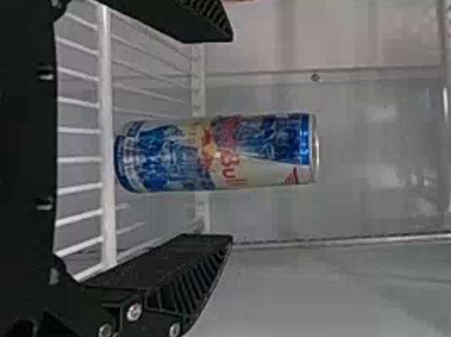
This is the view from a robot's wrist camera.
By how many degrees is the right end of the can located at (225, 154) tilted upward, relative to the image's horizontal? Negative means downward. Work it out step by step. Ends: right (318, 150); left (114, 158)
Result: 2
